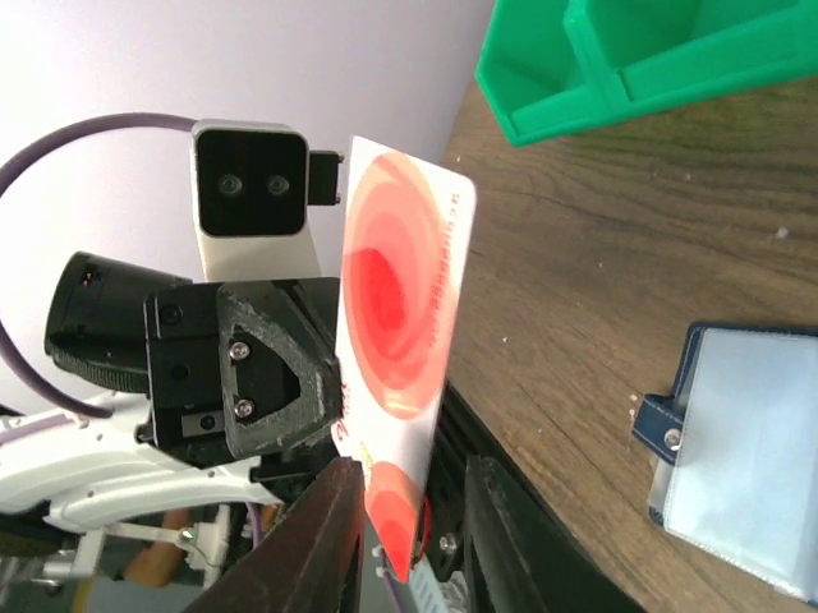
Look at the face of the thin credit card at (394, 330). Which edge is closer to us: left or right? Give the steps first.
Normal (right, down, forward): x=-0.90, y=0.07, z=-0.43
Result: Right.
